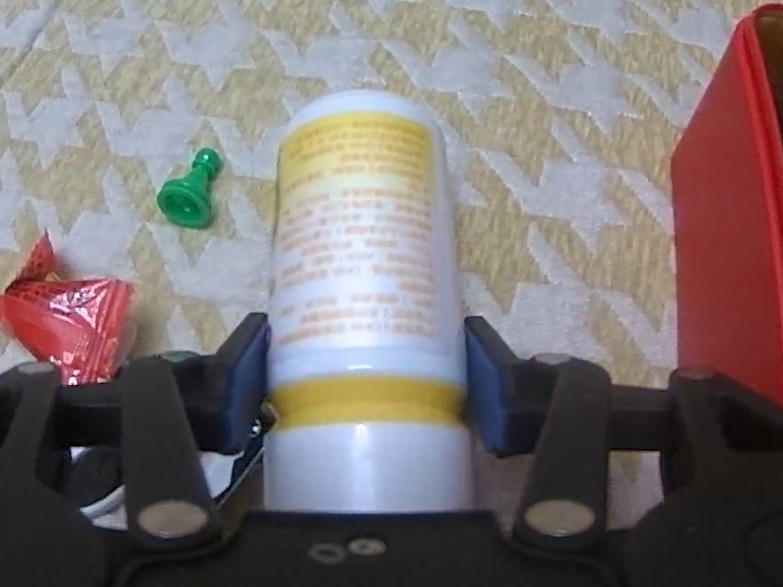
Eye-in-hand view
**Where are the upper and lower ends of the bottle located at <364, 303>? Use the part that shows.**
<359, 91> and <369, 513>

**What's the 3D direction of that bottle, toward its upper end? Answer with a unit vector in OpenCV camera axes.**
(-0.04, -0.91, 0.42)

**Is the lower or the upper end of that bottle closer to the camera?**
Lower

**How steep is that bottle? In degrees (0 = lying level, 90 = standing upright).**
1°

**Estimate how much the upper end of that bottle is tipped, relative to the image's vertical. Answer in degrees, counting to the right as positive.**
-1

